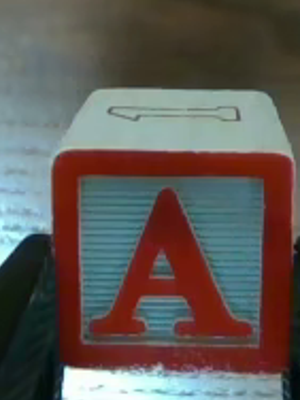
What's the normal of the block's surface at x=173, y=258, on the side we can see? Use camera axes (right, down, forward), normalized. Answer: (-0.04, 0.28, -0.96)
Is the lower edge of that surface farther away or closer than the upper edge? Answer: Farther away
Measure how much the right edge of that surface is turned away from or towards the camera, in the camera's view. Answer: Towards by 1 degree
